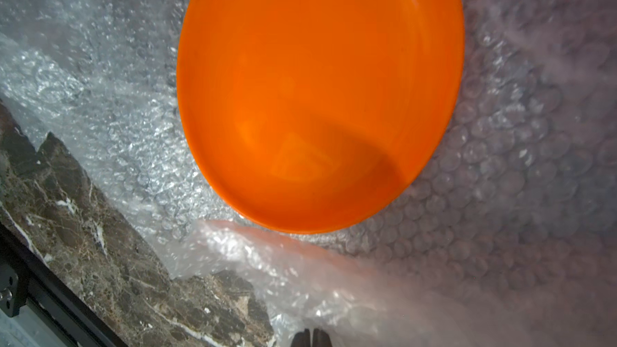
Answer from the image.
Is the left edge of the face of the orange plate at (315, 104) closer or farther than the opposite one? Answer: Farther
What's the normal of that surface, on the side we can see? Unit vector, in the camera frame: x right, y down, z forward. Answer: [-0.19, 0.07, -0.98]
